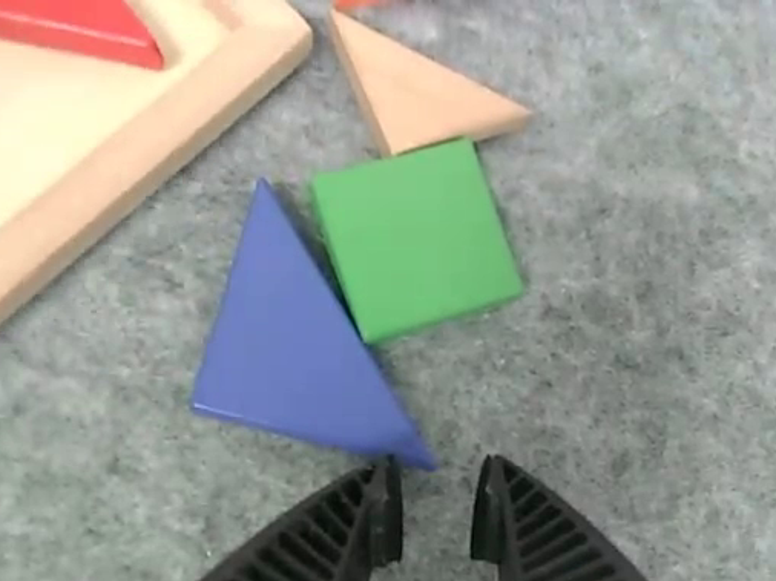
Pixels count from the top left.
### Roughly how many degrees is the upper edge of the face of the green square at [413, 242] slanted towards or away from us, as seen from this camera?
17 deg away

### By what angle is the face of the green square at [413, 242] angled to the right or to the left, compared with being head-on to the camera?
10 deg right

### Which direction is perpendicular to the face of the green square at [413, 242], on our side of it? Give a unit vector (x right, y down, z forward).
x=0.12, y=-0.22, z=-0.97

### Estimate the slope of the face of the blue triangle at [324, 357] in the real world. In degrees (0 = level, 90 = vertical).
2 deg

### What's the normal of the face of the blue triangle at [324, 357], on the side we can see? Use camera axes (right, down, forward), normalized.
x=0.11, y=-0.23, z=-0.97

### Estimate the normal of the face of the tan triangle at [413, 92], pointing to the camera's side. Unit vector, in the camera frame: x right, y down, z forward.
x=0.13, y=-0.28, z=-0.95

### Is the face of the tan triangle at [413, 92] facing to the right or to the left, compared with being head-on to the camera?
right

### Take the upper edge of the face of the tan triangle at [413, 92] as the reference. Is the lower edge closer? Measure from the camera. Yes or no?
yes

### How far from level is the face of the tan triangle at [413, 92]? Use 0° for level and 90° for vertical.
3 deg

